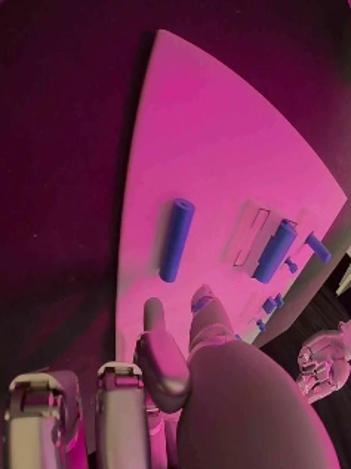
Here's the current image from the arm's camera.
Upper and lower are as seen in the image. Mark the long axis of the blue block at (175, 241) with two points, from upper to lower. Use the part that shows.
(185, 200) and (166, 281)

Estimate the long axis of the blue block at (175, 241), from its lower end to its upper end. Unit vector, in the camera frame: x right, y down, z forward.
(0.23, -0.84, -0.49)

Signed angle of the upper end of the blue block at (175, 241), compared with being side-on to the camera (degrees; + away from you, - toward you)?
-31

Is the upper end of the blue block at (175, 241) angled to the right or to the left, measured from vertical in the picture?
right

